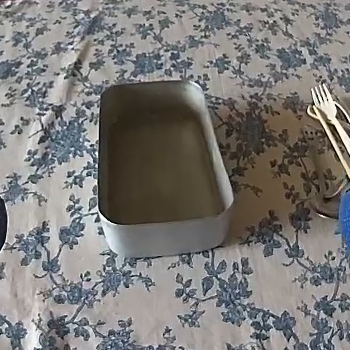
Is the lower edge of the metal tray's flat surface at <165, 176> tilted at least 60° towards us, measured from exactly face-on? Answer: No.
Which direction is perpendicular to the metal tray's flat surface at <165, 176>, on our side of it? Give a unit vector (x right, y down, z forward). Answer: [-0.01, -0.66, -0.75]
